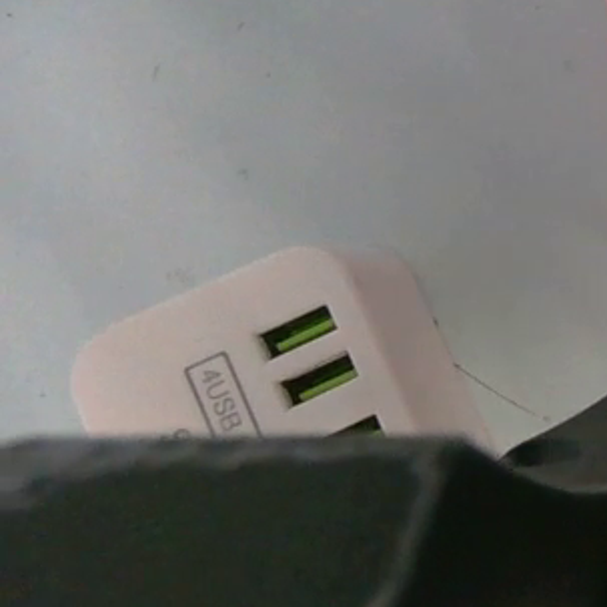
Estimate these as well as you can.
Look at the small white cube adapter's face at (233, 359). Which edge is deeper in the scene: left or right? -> left
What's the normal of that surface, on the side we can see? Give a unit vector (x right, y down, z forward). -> (-0.41, -0.04, -0.91)
